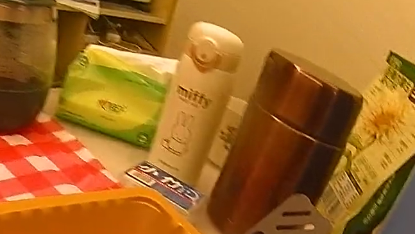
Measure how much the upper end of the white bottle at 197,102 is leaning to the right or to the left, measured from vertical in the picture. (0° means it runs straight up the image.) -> To the right by 18 degrees.
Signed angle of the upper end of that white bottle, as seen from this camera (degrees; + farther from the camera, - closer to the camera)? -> -16
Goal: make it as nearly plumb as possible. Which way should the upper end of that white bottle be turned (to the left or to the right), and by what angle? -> Turn it to the right by 2 degrees.
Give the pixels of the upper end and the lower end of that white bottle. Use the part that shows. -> 220,26 and 171,177
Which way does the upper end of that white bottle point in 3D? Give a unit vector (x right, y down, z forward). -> x=0.34, y=-0.89, z=-0.29
